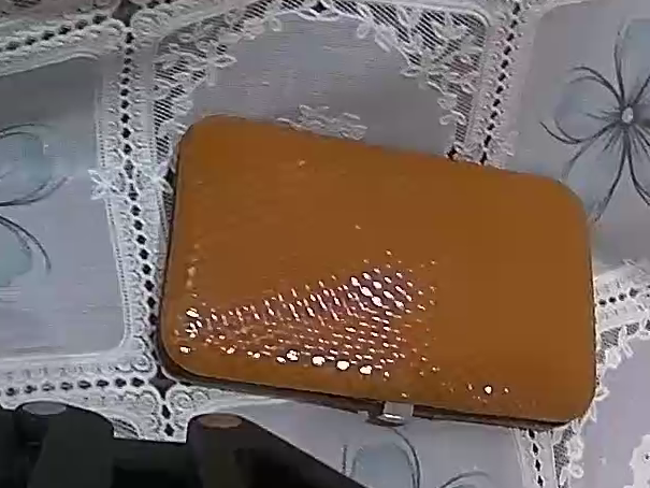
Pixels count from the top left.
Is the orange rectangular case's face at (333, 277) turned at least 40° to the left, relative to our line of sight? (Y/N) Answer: N
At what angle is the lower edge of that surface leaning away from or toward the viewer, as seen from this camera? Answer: toward by 19°
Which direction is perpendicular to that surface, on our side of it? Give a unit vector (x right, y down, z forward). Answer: (0.32, -0.35, -0.88)
